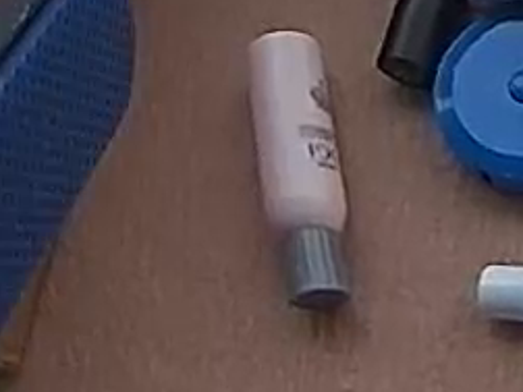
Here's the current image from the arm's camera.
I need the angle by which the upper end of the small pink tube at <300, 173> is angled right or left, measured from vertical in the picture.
7 degrees left
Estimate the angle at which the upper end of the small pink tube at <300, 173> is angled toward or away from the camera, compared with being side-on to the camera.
20 degrees away from the camera
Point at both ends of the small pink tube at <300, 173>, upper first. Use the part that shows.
<283, 30> and <320, 315>
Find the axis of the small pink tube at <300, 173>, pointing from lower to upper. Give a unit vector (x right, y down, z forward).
[-0.08, -0.94, 0.33]
